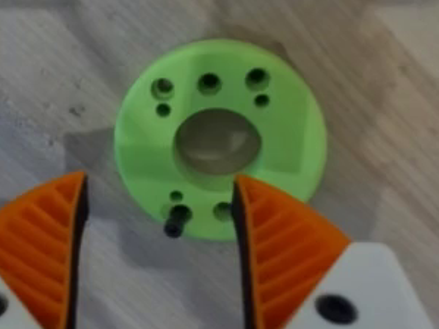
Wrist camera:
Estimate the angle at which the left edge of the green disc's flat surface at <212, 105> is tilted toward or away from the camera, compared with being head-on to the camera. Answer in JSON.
{"direction": "away", "degrees": 2}
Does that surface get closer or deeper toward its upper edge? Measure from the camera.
closer
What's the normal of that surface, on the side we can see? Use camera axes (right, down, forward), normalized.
(-0.02, 0.37, -0.93)
